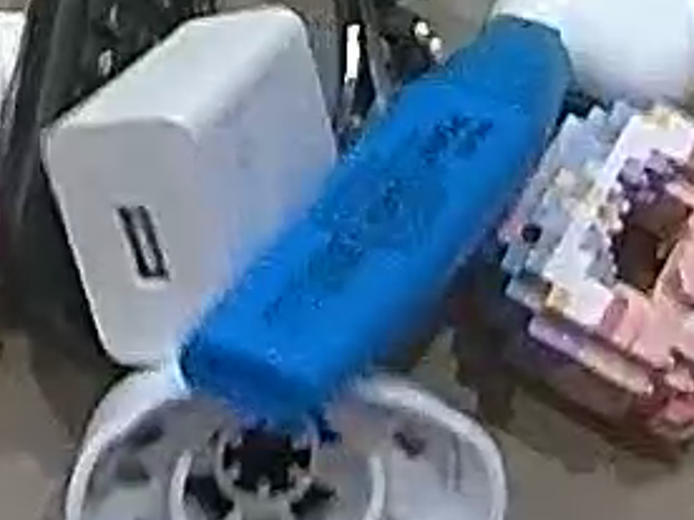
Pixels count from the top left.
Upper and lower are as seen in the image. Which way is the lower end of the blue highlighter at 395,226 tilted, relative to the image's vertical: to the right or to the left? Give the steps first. Ends: lower 232,418; upper 547,26
Result: To the left.
